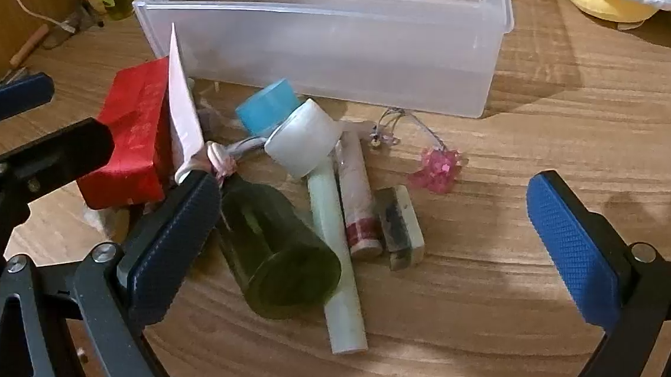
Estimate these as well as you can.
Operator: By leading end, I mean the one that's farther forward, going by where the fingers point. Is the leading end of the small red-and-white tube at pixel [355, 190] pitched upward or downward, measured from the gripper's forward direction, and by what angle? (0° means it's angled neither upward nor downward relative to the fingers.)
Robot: up by 25 deg
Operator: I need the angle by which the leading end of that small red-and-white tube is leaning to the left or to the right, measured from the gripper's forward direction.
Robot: left by 10 deg
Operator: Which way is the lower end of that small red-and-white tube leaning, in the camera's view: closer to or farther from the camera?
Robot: closer
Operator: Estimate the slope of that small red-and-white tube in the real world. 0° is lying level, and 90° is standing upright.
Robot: 1 deg
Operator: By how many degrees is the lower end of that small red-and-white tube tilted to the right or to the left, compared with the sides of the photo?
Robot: right by 9 deg
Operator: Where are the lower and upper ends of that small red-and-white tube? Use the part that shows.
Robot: [367, 258] and [344, 122]
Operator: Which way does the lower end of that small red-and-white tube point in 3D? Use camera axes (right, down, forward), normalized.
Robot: (0.10, 0.83, -0.54)
